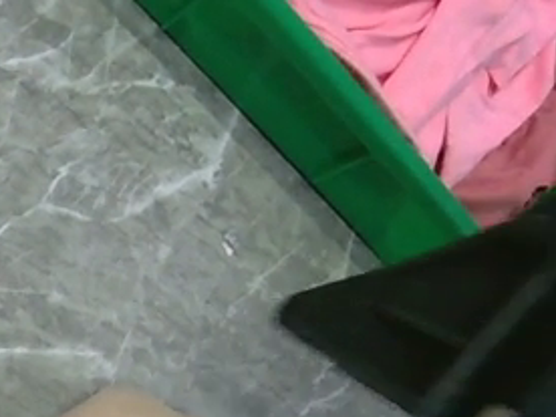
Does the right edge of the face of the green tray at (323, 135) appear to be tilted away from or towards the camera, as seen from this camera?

Towards the camera

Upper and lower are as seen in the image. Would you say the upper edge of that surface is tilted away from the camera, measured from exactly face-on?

No

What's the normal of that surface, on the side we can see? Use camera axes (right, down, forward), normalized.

[-0.39, 0.74, -0.55]

